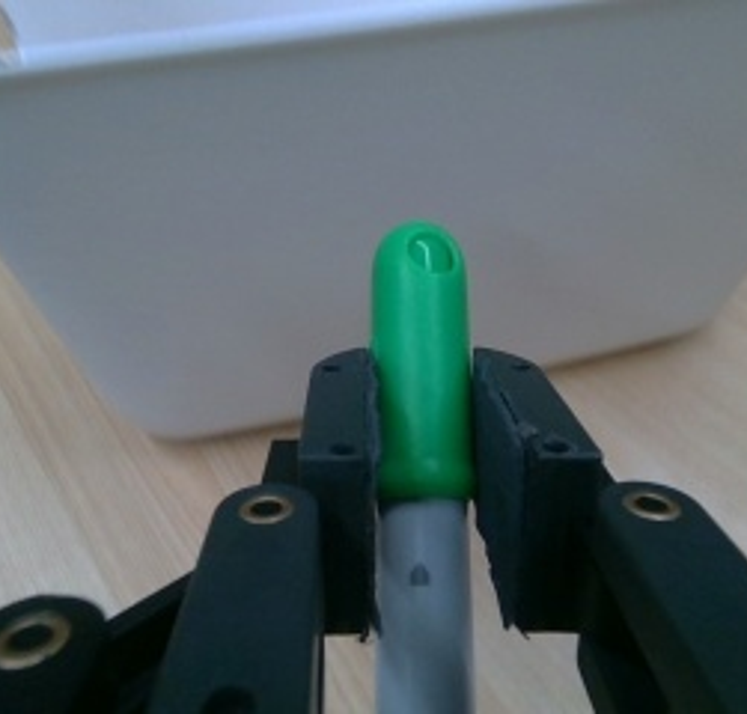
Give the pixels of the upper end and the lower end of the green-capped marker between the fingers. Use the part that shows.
column 419, row 223 and column 424, row 499

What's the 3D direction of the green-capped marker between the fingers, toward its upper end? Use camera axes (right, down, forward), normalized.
(0.01, -0.94, 0.35)

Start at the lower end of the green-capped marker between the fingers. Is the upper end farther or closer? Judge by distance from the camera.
farther

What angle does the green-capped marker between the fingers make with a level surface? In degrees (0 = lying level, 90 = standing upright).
17°

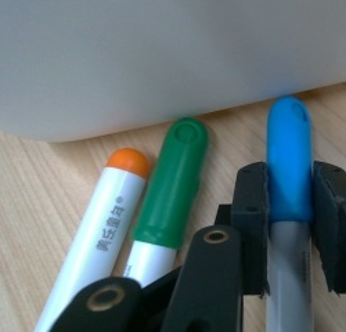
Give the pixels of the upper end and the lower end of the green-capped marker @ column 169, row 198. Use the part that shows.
column 192, row 118 and column 144, row 286

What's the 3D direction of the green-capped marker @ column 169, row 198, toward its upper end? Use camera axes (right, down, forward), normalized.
(0.26, -0.93, 0.25)

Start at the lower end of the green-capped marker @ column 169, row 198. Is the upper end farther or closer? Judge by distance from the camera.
farther

